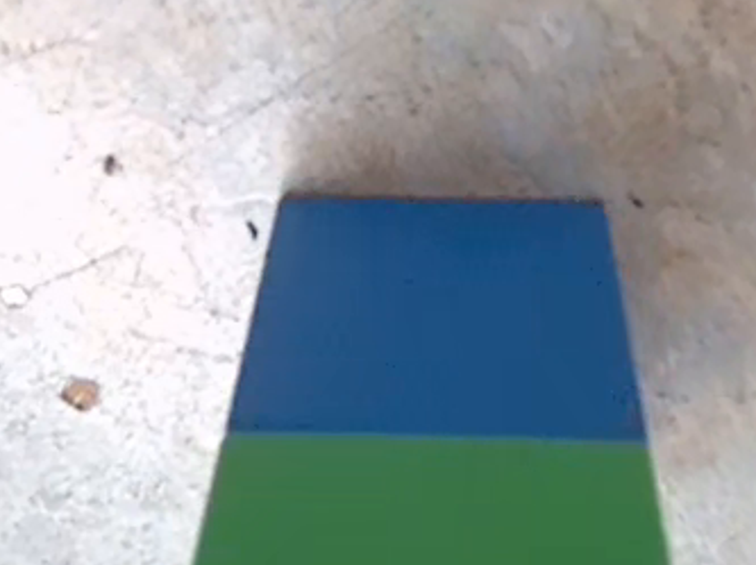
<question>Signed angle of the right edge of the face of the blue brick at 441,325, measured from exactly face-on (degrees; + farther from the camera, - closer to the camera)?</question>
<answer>1</answer>
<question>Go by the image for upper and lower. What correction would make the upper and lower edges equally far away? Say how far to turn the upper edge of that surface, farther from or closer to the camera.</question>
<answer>turn it closer to the camera by 59°</answer>
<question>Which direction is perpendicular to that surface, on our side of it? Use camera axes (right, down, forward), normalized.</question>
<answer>[-0.01, -0.87, -0.50]</answer>
